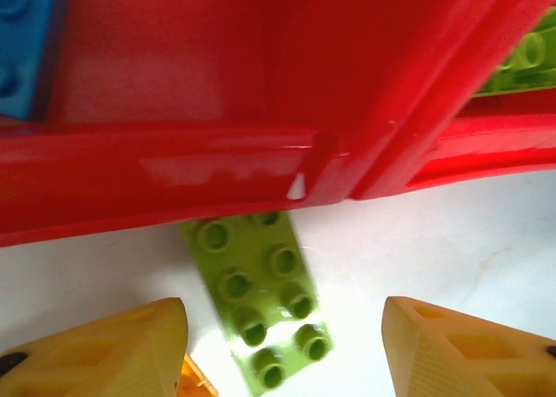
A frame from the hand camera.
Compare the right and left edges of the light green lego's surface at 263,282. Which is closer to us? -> the left edge
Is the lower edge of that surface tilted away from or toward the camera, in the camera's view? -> away from the camera
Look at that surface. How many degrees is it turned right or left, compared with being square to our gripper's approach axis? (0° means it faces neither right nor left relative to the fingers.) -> 26 deg right
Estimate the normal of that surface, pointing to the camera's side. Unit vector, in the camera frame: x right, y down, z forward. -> x=0.41, y=0.09, z=-0.91
